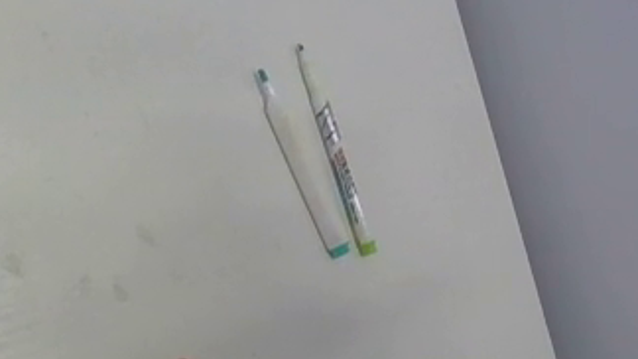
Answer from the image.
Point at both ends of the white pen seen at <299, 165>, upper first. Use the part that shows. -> <255, 71> and <340, 255>
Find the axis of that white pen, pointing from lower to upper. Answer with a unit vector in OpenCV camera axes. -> (-0.42, -0.90, -0.12)
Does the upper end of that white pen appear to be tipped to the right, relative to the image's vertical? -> No.
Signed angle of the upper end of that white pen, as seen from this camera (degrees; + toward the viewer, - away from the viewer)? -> 5
